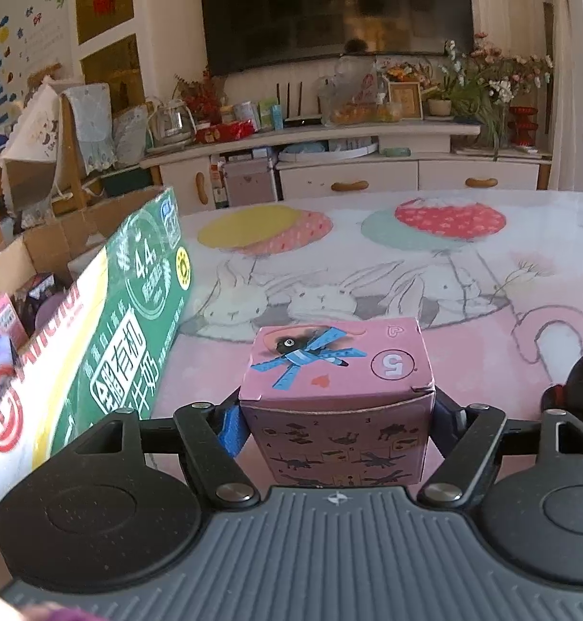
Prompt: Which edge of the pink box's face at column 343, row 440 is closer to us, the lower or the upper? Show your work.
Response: Normal (right, down, forward): (-0.15, 0.50, -0.85)
Result: Upper

